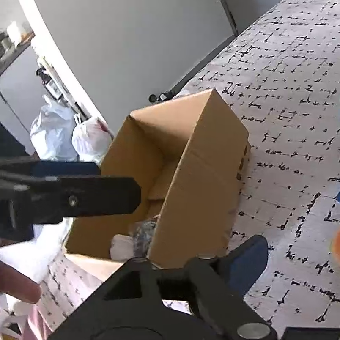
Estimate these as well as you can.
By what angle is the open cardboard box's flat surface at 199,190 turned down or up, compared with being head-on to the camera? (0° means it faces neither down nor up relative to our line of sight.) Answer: 8 degrees up
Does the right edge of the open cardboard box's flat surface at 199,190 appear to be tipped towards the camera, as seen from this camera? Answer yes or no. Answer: No
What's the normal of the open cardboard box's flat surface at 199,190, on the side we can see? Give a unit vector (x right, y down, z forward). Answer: x=0.70, y=-0.12, z=-0.71
